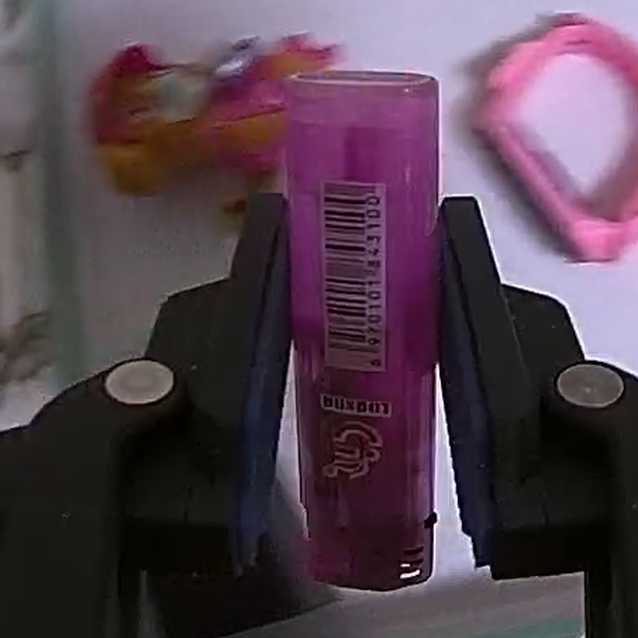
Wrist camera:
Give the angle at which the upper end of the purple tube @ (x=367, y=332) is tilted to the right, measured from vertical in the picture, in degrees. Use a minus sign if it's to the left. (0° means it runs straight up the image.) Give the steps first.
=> Ends: upper (x=364, y=71); lower (x=368, y=589)
Result: 0
